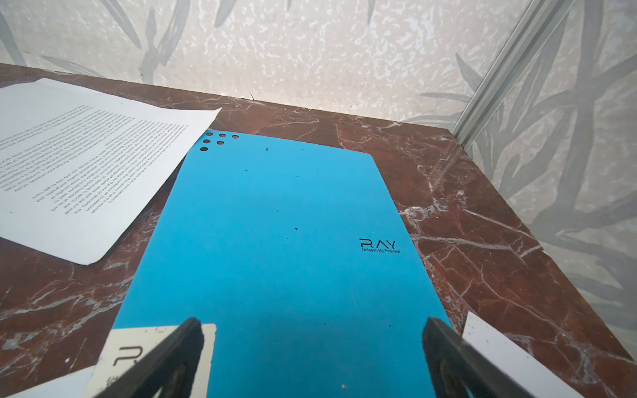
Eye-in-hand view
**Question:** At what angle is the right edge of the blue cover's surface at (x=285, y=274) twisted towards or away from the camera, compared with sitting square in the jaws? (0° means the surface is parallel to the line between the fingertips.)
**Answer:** Away from the camera by 12°.

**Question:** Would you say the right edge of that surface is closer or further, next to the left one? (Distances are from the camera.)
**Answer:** Further.

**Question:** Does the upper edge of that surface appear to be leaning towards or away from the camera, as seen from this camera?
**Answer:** Away from the camera.

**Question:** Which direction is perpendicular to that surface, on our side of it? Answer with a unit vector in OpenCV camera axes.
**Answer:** x=0.24, y=-0.70, z=-0.68

